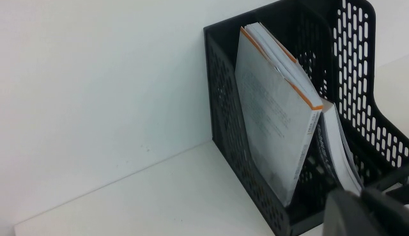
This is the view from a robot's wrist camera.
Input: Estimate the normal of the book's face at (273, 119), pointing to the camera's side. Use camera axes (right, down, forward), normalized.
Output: (-0.90, 0.31, -0.29)
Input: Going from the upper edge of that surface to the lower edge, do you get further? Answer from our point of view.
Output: yes
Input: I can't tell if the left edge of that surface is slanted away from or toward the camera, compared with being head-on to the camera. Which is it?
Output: away from the camera
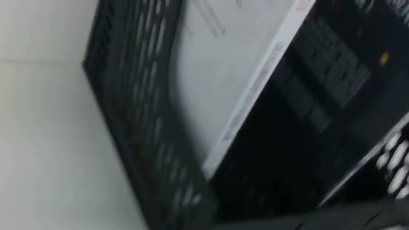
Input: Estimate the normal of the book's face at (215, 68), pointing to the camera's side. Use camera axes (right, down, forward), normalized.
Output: (-0.83, 0.06, -0.55)
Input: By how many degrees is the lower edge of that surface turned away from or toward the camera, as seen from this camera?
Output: away from the camera by 2°
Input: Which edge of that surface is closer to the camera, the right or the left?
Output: the right edge
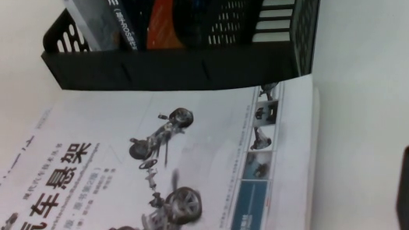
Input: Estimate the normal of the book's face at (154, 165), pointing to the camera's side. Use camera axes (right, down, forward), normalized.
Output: (-0.27, -0.66, -0.70)
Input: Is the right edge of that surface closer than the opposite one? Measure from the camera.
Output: yes
